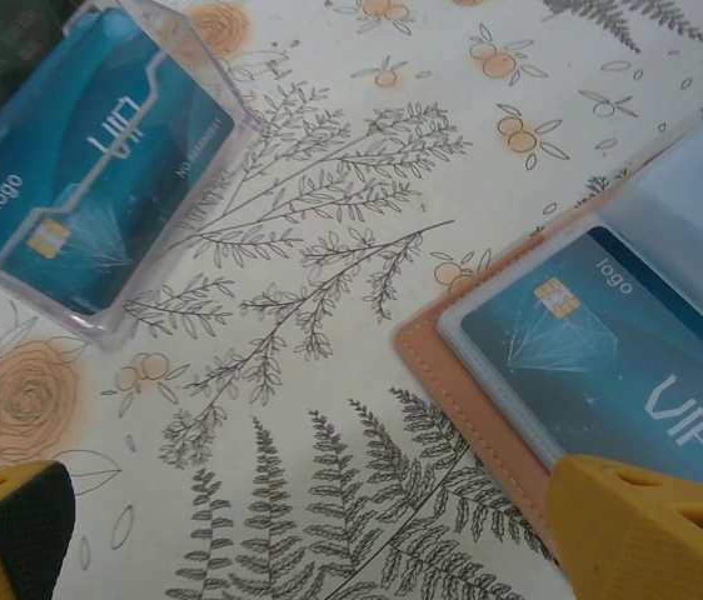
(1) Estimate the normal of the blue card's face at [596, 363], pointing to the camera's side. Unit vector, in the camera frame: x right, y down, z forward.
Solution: x=-0.07, y=-0.33, z=-0.94
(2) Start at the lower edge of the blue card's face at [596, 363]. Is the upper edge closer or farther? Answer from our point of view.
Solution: Farther
